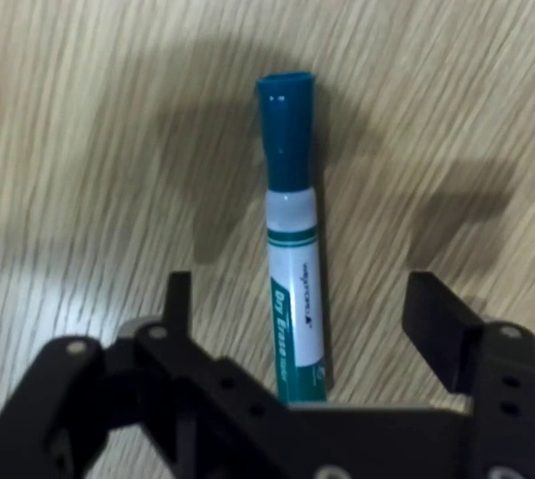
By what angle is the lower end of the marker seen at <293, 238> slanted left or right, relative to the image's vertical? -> 4° right
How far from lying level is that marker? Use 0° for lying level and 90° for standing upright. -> 5°
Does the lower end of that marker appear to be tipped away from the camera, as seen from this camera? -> yes
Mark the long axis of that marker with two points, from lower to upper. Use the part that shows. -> <303, 403> and <283, 73>
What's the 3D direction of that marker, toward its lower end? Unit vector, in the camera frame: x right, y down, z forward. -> x=0.07, y=0.95, z=0.30
